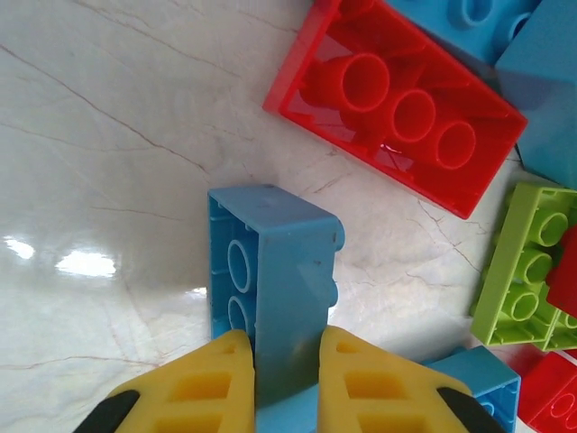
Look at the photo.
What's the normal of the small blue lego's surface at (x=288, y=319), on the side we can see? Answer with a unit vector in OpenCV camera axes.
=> [0.45, 0.30, -0.84]
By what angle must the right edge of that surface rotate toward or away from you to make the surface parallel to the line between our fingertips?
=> turn it 26° toward me
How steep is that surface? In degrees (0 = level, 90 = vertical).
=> 10°
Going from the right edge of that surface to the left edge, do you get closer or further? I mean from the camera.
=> closer
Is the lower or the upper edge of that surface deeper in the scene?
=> lower
